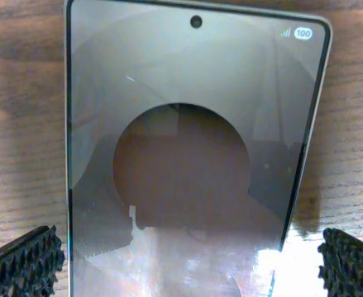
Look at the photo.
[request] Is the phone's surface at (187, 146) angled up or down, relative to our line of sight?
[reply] Down.
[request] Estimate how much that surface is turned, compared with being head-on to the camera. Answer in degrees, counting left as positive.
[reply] 3
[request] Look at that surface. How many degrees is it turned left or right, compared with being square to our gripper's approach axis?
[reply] Left by 1°.
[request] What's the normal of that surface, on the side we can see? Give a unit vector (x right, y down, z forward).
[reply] x=-0.06, y=0.30, z=-0.95
